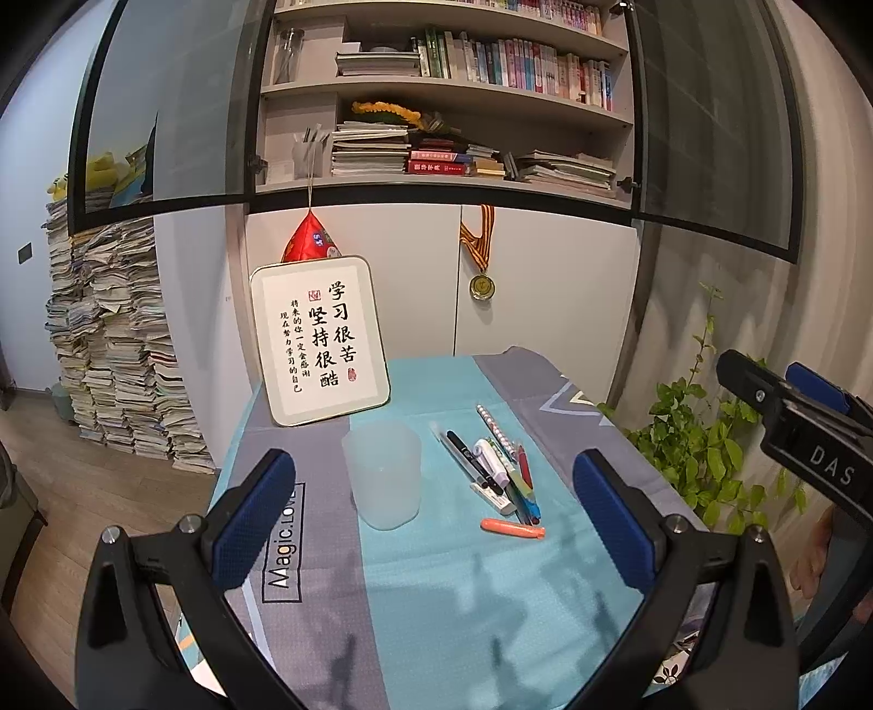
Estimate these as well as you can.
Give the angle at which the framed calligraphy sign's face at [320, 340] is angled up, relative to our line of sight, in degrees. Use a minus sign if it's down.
4

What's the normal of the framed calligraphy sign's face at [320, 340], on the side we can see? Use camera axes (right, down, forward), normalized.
(0.44, -0.03, -0.90)

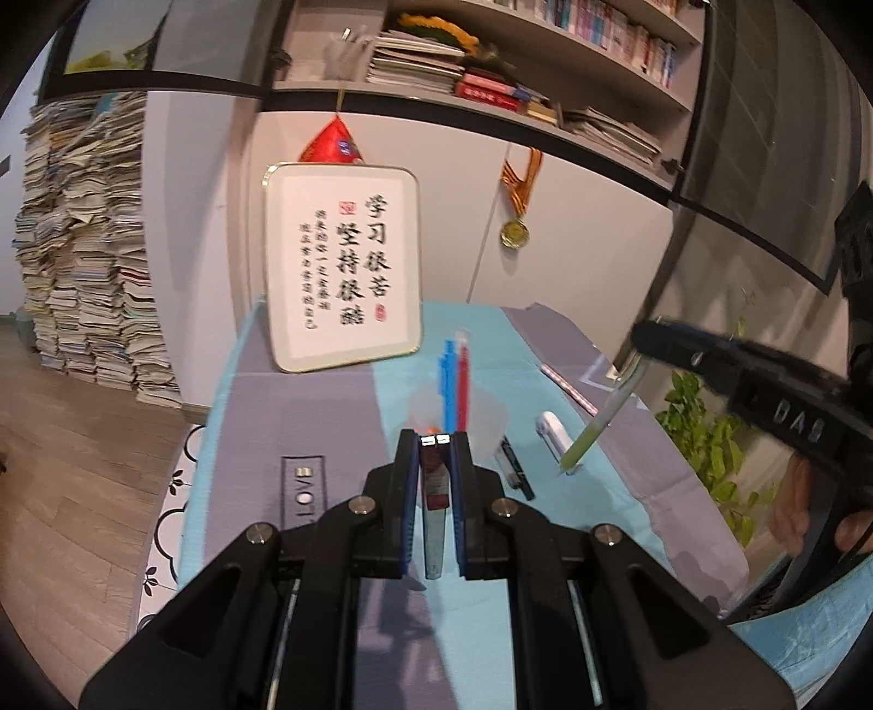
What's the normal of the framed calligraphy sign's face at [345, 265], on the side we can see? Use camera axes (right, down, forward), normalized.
(0.52, 0.19, -0.83)

